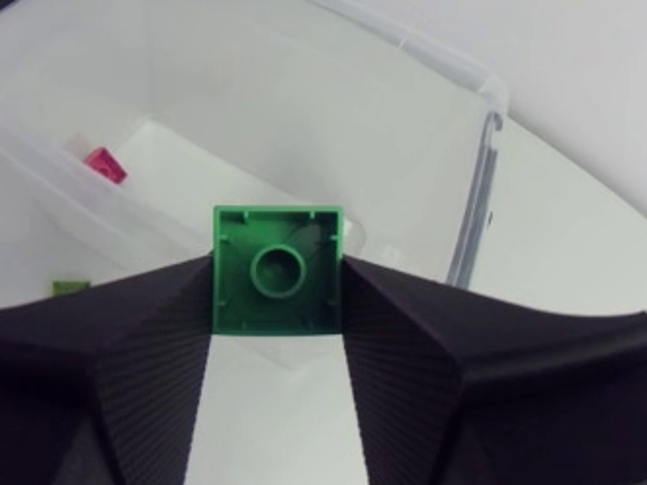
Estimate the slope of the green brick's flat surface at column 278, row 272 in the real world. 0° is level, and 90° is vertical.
26 degrees
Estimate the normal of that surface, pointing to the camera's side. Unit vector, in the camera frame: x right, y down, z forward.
x=0.13, y=-0.03, z=-0.99
